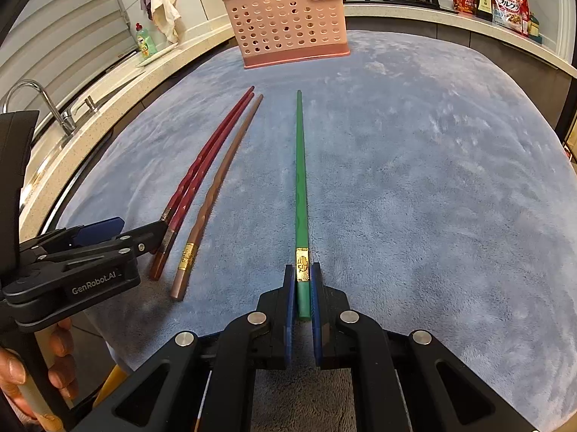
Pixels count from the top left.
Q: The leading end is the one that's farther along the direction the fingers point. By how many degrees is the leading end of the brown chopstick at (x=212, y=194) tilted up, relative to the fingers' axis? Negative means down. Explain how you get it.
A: Ends: upper (x=262, y=94); lower (x=175, y=299)
Axis, lower to upper (right, down, forward): x=0.15, y=-0.82, z=0.55
Fingers: x=0.06, y=-0.26, z=0.96
Result: 41
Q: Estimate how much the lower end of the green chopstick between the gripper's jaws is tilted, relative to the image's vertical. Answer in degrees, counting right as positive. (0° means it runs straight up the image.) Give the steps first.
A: Ends: lower (x=303, y=320); upper (x=299, y=90)
Result: 1
